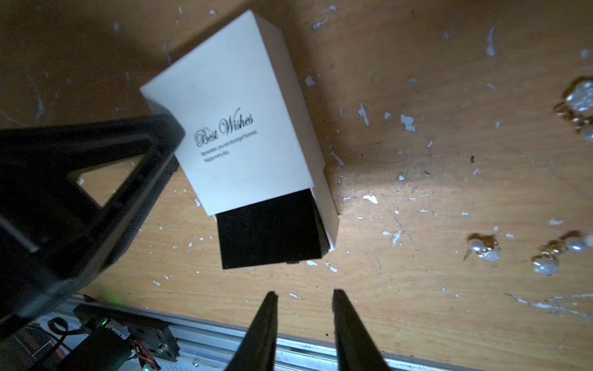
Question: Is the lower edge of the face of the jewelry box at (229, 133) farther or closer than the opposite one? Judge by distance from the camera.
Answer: farther

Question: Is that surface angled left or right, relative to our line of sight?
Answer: left

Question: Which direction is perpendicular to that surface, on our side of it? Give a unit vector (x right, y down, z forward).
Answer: (-0.26, 0.40, -0.88)

